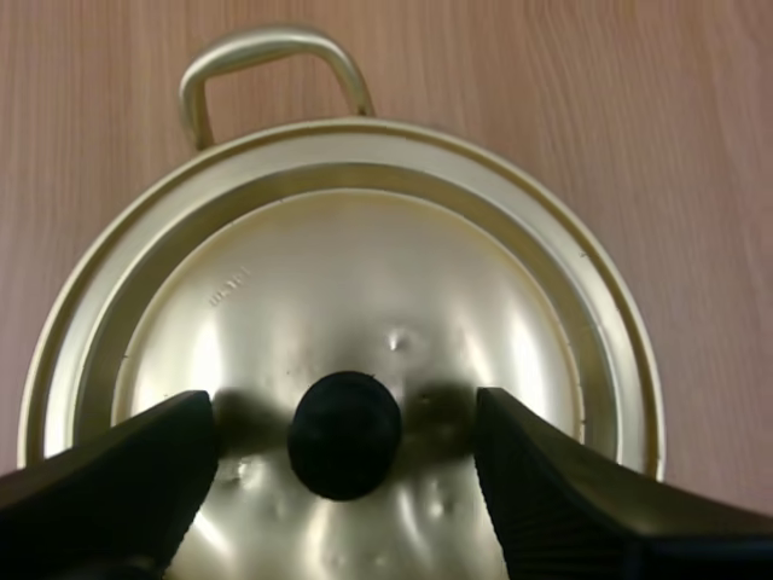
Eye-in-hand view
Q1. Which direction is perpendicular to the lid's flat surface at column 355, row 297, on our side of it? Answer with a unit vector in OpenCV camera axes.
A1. x=0.01, y=-0.17, z=-0.99

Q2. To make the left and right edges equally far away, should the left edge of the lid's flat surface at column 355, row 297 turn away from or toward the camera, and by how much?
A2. Turn it 3 degrees toward the camera

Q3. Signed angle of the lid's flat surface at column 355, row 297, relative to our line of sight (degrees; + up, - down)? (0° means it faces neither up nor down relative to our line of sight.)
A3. 9

